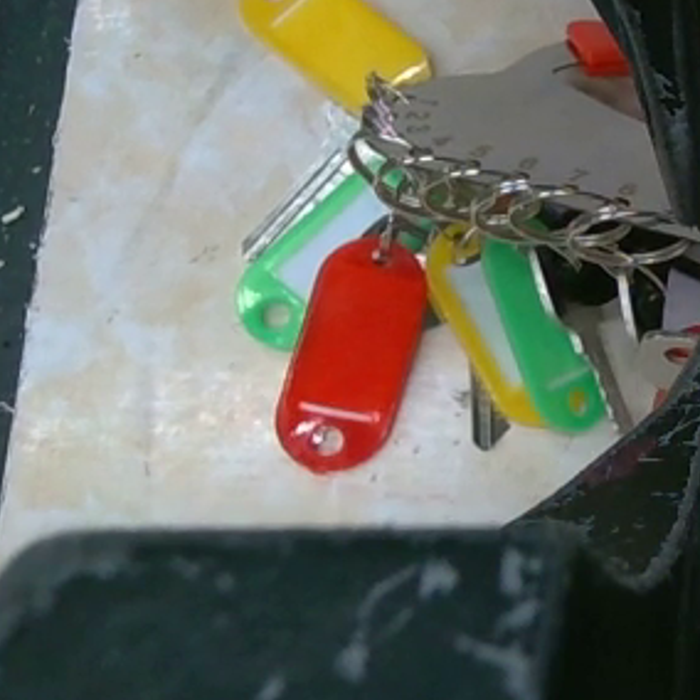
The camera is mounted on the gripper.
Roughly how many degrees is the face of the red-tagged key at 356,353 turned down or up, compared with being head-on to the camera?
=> Up by 1 degree
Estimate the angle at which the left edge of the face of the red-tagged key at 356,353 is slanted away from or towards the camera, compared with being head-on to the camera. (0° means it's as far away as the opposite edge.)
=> Away from the camera by 5 degrees
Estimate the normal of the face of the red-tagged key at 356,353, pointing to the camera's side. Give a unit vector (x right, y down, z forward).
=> (-0.09, -0.02, -1.00)
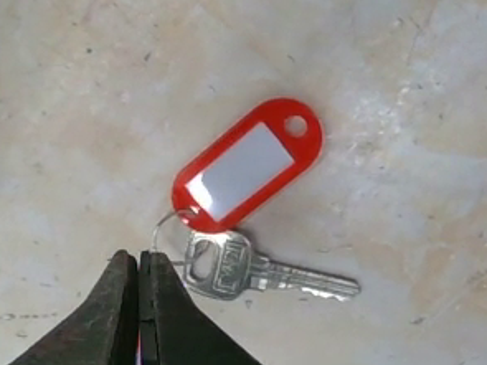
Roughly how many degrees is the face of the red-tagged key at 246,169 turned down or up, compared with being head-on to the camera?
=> Down by 19 degrees
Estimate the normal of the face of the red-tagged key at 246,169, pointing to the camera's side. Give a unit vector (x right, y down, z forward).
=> (-0.07, 0.34, -0.94)
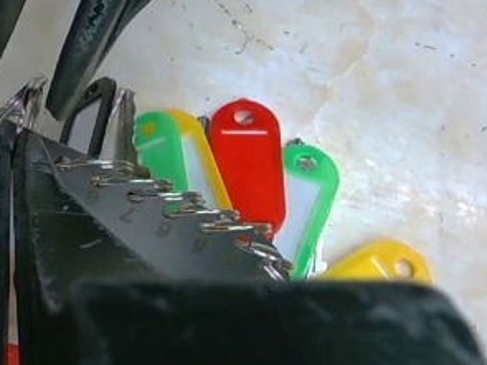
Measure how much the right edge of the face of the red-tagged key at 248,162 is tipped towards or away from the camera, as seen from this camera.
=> Away from the camera by 9 degrees
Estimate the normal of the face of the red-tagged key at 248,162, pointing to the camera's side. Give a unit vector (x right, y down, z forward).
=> (0.15, -0.32, -0.94)
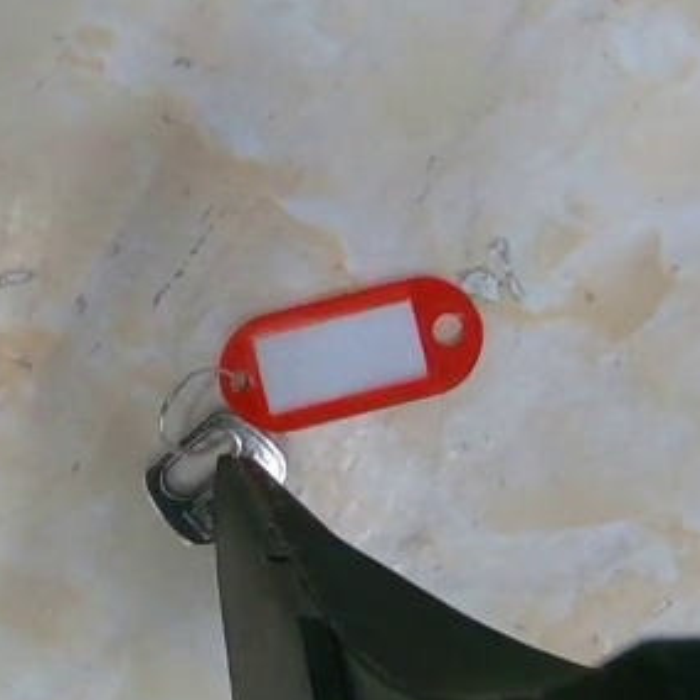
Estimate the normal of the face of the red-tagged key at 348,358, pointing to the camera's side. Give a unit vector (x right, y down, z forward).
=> (0.22, 0.14, -0.97)
